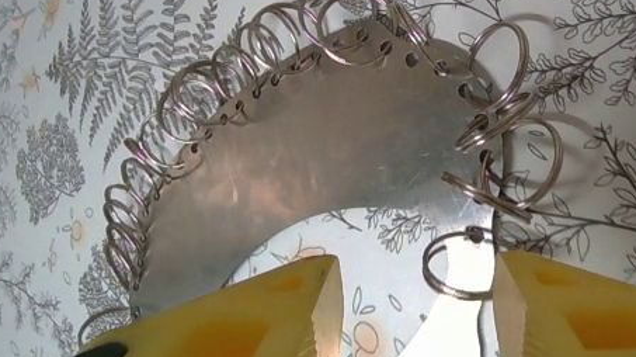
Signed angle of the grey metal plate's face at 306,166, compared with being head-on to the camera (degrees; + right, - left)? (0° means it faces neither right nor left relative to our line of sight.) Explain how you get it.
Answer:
Normal (right, down, forward): (-0.68, 0.06, -0.73)
Result: -44
